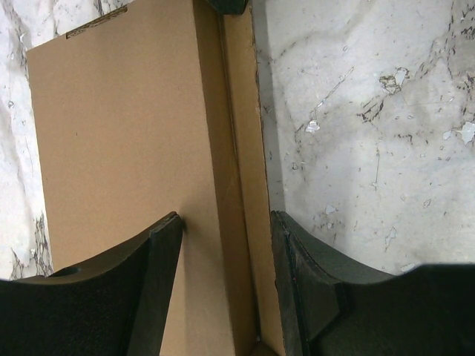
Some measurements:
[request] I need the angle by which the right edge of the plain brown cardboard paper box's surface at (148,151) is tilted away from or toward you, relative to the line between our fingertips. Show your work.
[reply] Normal (right, down, forward): x=-0.38, y=0.04, z=-0.92
Line between the fingertips: x=1.00, y=-0.01, z=0.00
Result: toward by 23 degrees
